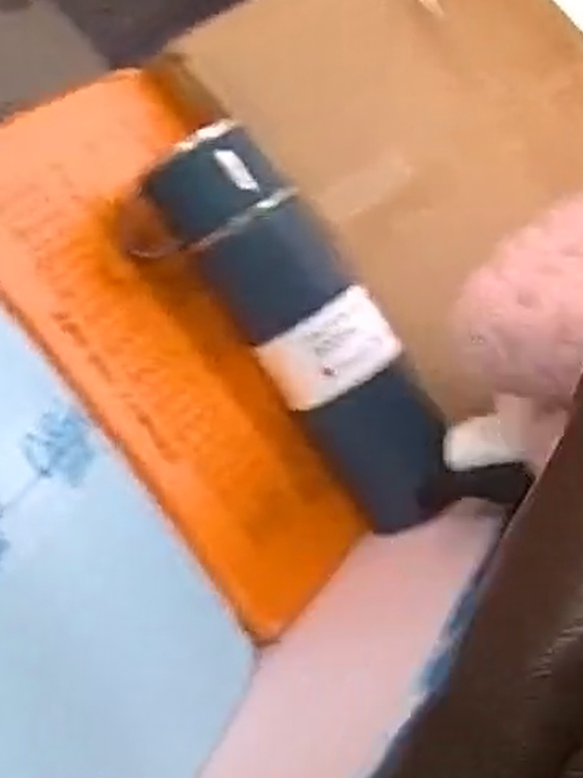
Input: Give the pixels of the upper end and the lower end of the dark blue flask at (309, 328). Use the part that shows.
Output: (179, 145) and (431, 519)
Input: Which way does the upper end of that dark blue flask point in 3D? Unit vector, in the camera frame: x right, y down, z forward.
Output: x=-0.54, y=-0.83, z=-0.12
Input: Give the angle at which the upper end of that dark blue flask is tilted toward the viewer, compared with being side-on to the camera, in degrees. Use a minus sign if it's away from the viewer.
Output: 5
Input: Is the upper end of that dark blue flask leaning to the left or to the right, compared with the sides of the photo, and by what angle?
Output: 34° to the left
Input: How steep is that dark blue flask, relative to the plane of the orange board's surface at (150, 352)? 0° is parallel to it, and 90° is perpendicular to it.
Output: 1°
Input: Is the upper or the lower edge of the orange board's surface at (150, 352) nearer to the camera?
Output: the lower edge
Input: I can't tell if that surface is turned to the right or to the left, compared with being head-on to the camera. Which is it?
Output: to the right
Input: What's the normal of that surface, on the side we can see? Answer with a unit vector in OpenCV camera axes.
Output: x=0.68, y=-0.38, z=-0.63
